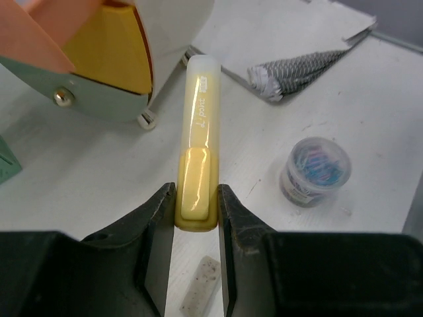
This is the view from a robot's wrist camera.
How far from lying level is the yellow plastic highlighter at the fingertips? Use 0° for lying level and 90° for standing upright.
2°

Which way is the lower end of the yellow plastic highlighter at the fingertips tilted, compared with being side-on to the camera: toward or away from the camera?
toward

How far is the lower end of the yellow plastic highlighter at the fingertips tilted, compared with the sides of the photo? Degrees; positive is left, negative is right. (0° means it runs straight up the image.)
3

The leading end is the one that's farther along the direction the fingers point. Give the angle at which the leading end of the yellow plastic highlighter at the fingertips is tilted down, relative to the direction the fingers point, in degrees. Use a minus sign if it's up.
-13

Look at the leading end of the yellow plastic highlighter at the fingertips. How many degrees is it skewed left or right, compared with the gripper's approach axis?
1° right

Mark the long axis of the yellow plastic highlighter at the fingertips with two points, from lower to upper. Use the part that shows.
(194, 231) and (203, 55)

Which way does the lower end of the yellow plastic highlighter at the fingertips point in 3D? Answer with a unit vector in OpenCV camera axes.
x=-0.02, y=0.89, z=-0.45

